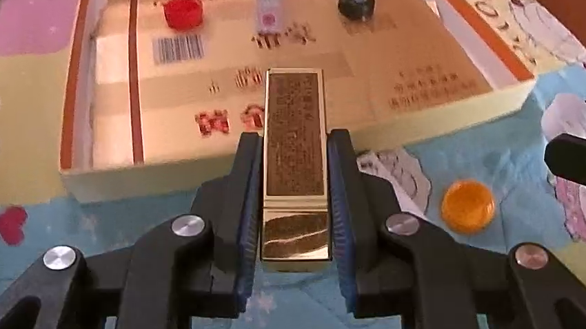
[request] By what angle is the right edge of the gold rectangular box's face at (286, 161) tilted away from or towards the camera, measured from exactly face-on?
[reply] 0 degrees
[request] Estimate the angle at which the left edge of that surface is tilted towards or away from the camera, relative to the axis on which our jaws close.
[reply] 0 degrees
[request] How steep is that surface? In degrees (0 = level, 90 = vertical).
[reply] 14 degrees
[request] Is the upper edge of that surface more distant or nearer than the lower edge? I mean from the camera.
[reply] more distant
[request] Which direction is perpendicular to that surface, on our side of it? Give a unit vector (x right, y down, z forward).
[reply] [0.01, -0.32, -0.95]
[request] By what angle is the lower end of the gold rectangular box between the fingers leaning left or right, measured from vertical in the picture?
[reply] 0 degrees
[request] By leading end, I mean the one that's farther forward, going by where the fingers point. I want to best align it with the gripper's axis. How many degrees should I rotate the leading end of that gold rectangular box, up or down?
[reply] turn it 39 degrees down
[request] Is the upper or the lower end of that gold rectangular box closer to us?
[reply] lower
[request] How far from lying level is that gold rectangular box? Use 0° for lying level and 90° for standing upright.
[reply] 14 degrees
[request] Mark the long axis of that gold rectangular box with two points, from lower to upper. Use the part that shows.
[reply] (296, 270) and (296, 67)
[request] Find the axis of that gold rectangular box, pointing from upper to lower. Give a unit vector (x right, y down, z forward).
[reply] [0.00, 0.95, -0.32]
